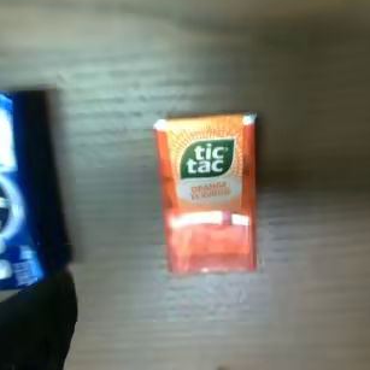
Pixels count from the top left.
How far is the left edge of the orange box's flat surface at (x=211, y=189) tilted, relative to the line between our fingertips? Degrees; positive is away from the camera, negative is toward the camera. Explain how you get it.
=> Normal (right, down, forward): [-0.03, 0.29, -0.96]
Line between the fingertips: [0.99, 0.02, -0.16]
Result: -7
